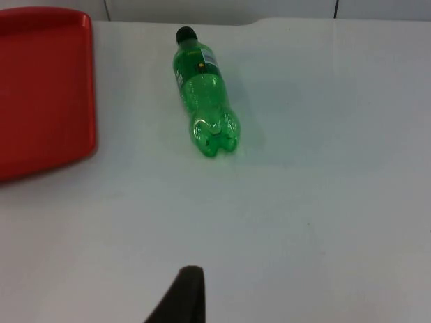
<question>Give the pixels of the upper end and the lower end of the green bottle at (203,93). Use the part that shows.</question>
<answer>(184,26) and (221,154)</answer>
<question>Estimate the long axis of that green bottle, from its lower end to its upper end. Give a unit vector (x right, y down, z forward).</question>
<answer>(-0.22, -0.78, 0.59)</answer>
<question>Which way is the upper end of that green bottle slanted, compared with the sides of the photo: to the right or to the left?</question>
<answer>left</answer>
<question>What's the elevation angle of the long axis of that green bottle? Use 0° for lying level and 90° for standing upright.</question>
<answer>6°</answer>
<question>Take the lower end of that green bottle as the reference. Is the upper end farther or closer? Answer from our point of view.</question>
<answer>farther</answer>
